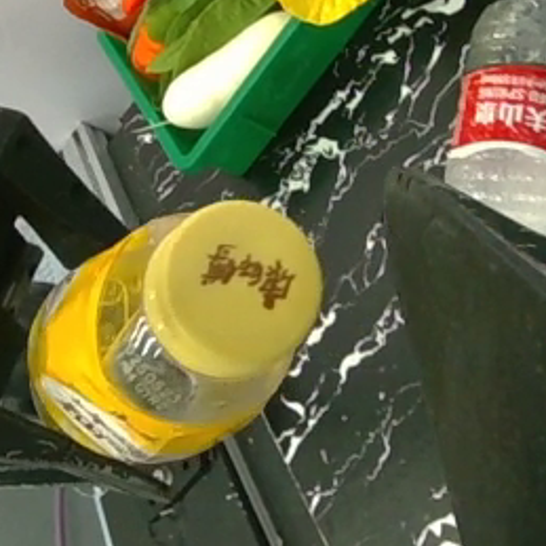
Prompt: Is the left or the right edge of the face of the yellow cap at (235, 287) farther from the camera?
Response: The right edge

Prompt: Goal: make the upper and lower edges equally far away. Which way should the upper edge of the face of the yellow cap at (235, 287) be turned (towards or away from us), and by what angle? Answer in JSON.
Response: {"turn": "towards", "degrees": 4}

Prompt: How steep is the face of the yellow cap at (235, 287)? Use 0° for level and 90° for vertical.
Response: 60°

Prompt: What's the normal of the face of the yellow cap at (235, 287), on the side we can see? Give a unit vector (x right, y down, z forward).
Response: (0.30, -0.08, -0.95)

